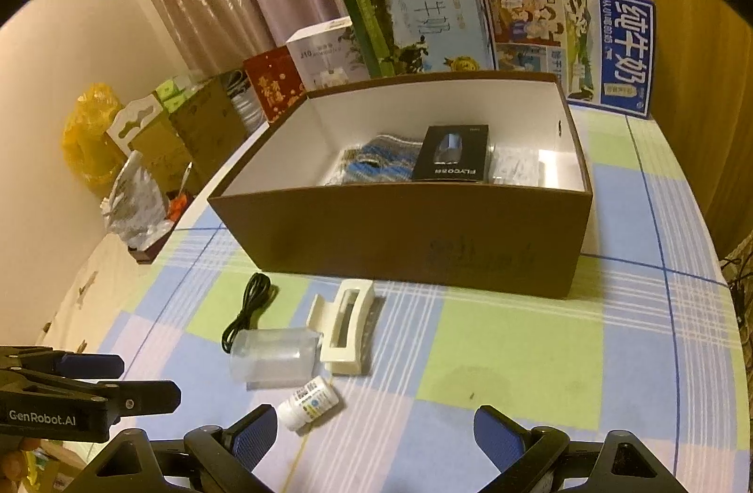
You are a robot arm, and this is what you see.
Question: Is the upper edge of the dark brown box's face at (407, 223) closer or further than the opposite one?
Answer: Closer.

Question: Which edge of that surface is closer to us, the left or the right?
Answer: The right edge.

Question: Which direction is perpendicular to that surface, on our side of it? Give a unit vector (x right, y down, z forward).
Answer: [-0.29, 0.74, -0.61]

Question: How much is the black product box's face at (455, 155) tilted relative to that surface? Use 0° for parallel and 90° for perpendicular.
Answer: 90 degrees.

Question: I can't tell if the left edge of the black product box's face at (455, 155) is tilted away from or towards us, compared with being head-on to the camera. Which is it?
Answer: Away from us.

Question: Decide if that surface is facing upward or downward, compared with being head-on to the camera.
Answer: Upward.

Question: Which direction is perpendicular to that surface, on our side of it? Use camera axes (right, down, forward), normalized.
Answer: [-0.27, -0.67, -0.69]

